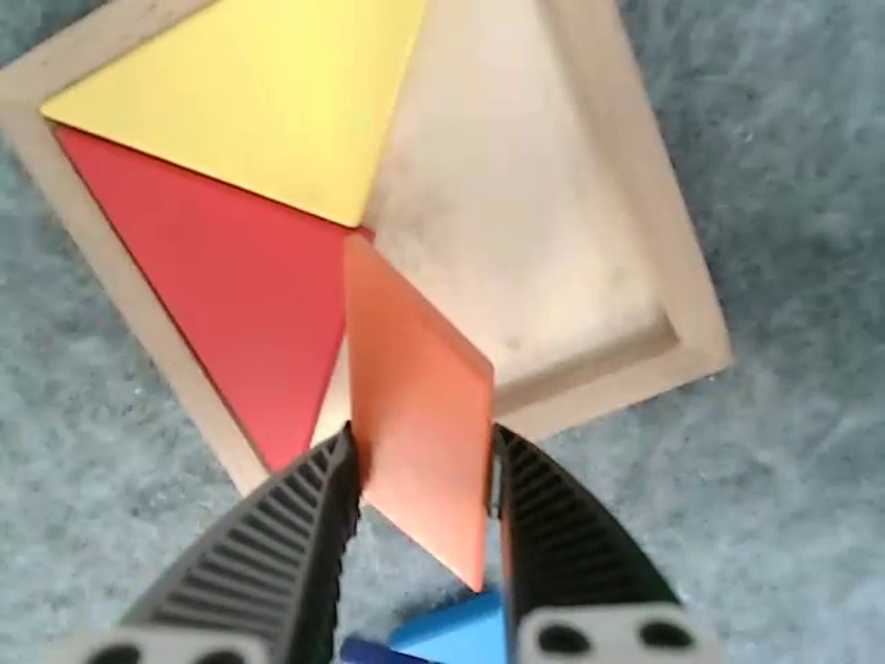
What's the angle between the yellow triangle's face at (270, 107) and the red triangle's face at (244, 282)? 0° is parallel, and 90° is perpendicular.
2°
